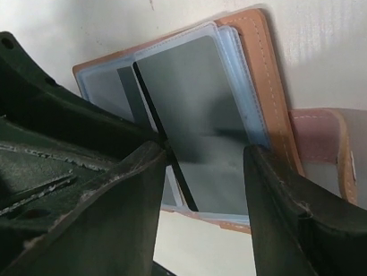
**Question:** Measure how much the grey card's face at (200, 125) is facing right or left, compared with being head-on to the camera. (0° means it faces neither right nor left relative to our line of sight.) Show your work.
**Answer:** Normal (right, down, forward): (-0.68, 0.39, -0.61)
Result: 45 deg left

